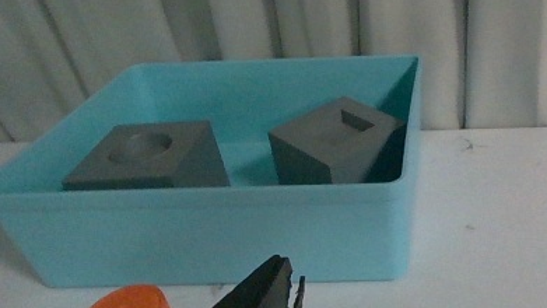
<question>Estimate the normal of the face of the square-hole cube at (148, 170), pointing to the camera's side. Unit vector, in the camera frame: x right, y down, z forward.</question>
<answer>x=-0.22, y=-0.83, z=-0.52</answer>
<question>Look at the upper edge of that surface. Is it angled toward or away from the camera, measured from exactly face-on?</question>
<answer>Away from the camera.</answer>
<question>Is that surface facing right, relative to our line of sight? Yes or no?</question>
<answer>No.</answer>
